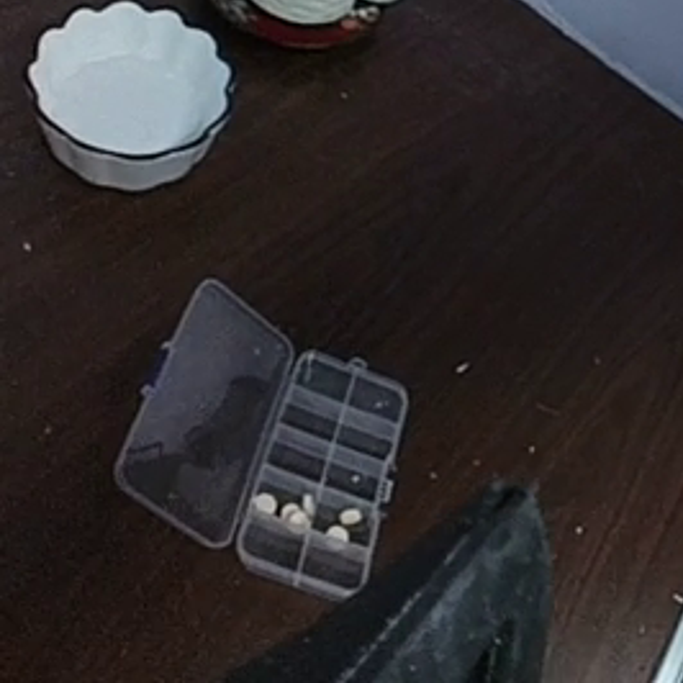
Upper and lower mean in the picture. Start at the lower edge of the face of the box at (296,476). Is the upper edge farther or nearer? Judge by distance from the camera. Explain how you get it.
Normal (right, down, forward): [0.15, -0.46, -0.88]
Result: Farther
